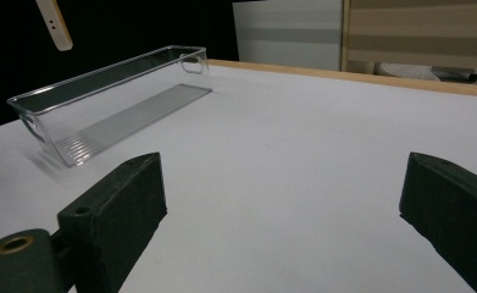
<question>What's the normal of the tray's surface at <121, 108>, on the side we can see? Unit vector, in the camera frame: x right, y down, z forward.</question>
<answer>[0.78, 0.23, -0.58]</answer>
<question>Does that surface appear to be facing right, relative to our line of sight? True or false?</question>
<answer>True</answer>
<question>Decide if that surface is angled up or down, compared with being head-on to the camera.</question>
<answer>Down</answer>
